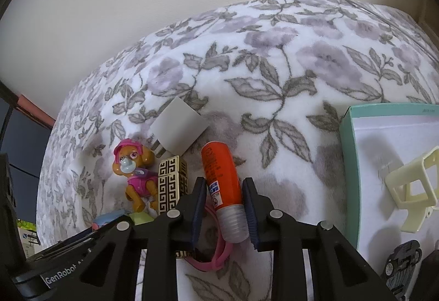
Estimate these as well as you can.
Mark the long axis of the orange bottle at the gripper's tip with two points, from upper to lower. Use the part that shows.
<213, 140> and <236, 243>

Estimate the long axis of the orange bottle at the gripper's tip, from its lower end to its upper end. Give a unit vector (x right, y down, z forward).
(-0.20, -0.89, 0.41)

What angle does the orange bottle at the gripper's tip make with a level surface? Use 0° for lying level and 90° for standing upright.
1°.

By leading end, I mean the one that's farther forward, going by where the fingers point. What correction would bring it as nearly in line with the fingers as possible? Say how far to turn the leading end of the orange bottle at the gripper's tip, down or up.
Turn it down by 46°.

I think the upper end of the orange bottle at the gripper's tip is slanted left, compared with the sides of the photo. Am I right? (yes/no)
Yes.

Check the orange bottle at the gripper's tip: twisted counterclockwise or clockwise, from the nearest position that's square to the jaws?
Counterclockwise.

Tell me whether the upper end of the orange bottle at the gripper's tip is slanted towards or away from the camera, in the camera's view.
Away from the camera.

